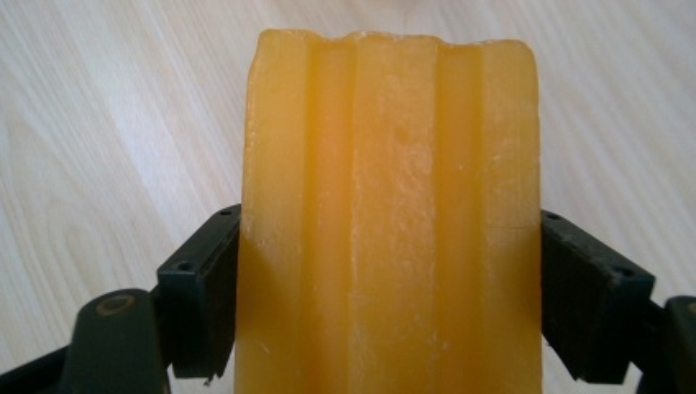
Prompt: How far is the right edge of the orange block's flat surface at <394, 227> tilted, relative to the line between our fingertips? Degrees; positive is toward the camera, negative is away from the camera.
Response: 0

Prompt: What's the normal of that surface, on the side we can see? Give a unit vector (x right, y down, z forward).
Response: [0.01, -0.07, -1.00]

